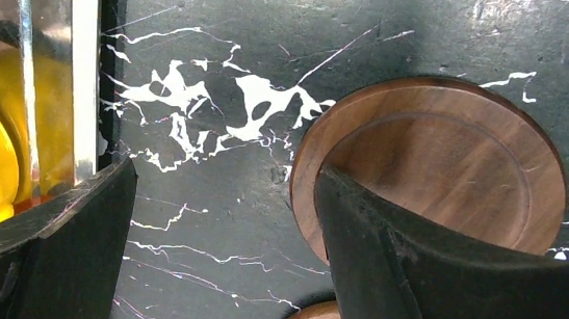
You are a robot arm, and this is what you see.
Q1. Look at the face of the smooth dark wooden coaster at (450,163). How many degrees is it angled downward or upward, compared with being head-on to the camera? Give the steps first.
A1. Normal (right, down, forward): (-0.16, 0.46, -0.87)
Result: Down by 28°.

